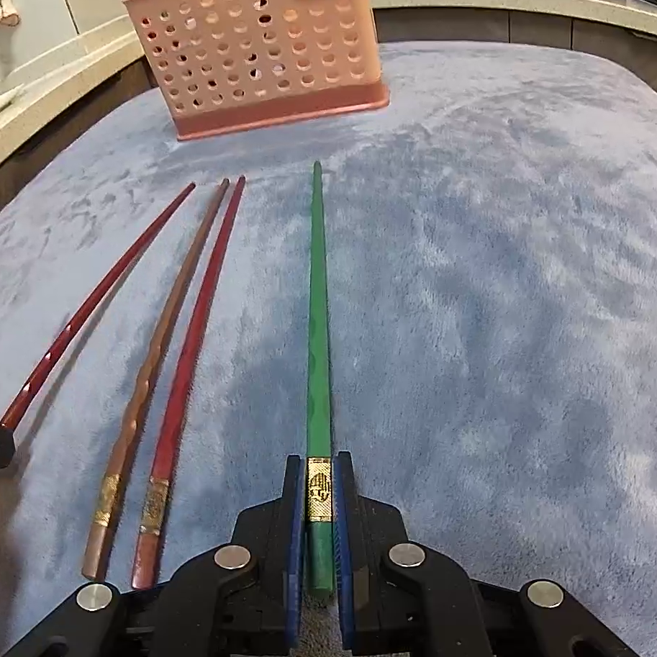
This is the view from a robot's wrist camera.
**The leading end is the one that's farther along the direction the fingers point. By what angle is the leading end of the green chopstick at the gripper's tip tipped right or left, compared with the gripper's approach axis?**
1° left

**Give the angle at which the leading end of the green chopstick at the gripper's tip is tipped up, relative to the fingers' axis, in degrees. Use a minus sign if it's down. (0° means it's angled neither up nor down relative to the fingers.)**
34

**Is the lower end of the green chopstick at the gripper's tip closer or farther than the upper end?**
closer

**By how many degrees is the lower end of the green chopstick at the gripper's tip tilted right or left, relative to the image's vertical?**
1° right

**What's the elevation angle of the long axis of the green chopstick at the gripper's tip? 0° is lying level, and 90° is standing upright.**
4°

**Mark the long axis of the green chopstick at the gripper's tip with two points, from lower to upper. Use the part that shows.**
[321, 596] and [317, 162]

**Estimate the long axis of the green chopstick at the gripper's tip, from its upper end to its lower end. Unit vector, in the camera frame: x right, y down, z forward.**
[0.02, 0.70, -0.71]

